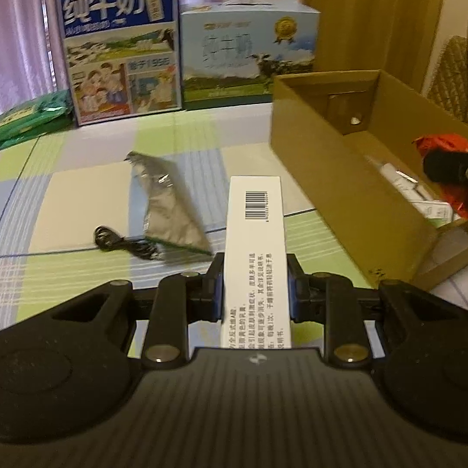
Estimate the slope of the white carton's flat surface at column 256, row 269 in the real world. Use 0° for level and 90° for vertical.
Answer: 6 deg
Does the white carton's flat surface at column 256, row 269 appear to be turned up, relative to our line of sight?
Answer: yes
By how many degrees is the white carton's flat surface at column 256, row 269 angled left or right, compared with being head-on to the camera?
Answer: 0 deg
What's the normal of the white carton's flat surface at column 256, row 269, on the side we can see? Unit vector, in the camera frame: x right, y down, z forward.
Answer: x=-0.05, y=-0.59, z=-0.81
